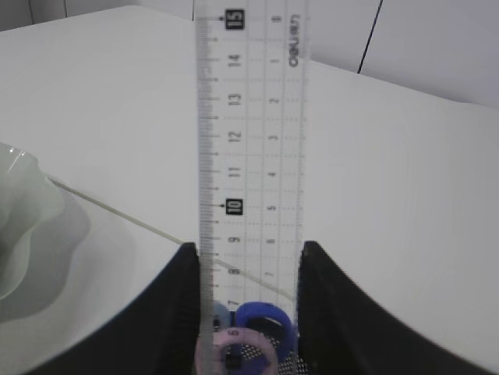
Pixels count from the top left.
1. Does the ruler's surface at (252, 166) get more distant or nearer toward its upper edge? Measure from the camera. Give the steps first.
Normal (right, down, forward): (-0.02, 0.23, -0.97)
Result: nearer
